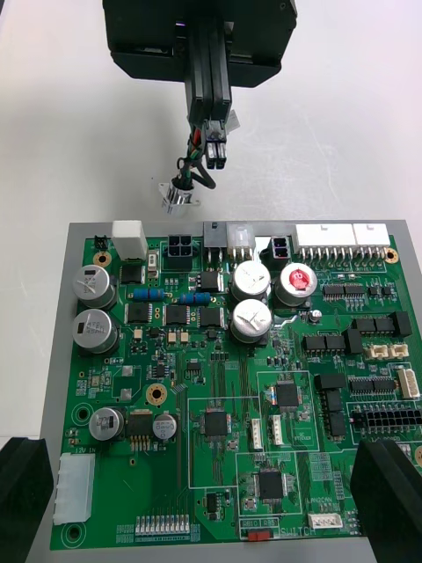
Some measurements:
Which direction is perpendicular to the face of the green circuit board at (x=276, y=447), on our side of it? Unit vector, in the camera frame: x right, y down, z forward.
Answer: (0.04, -0.38, -0.92)
